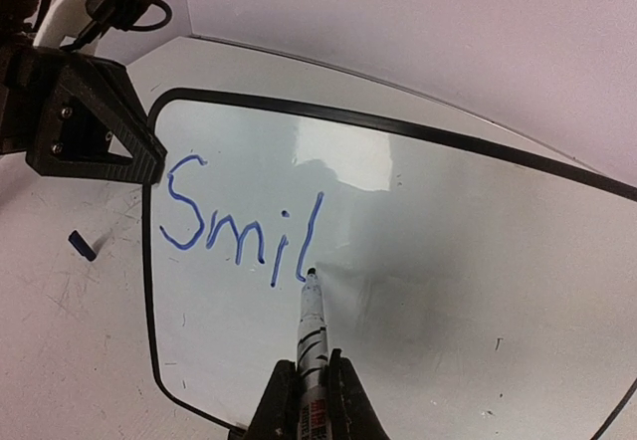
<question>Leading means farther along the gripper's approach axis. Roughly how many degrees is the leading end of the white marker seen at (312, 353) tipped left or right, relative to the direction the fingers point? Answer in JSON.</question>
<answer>{"direction": "none", "degrees": 0}</answer>
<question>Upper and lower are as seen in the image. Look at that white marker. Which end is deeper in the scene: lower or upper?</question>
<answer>The upper end.</answer>
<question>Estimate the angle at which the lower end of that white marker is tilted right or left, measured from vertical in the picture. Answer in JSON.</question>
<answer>{"direction": "right", "degrees": 1}</answer>
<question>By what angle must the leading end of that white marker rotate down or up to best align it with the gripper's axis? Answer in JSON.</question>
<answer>{"turn": "up", "degrees": 14}</answer>
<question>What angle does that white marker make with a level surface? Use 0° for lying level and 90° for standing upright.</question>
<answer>37°.</answer>
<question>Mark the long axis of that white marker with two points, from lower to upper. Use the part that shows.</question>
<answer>(313, 439) and (311, 268)</answer>
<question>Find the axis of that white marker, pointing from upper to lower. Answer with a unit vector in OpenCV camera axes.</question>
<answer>[0.02, 0.26, -0.97]</answer>
